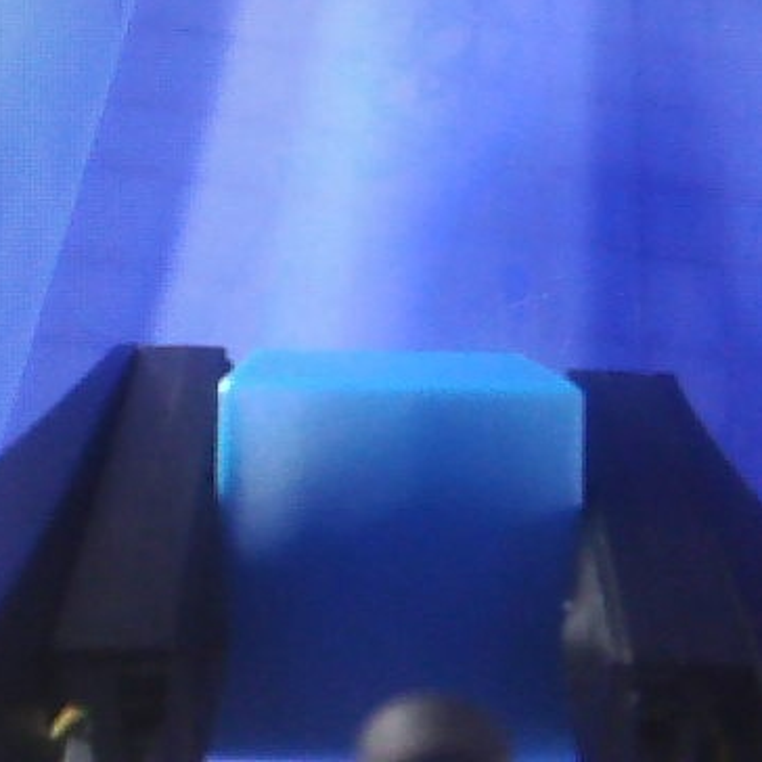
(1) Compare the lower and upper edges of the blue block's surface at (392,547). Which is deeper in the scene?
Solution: lower
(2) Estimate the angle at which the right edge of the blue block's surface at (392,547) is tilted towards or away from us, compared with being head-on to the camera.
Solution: away by 2°
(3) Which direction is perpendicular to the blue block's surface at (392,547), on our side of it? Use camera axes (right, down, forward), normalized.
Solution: (0.02, 0.20, -0.98)
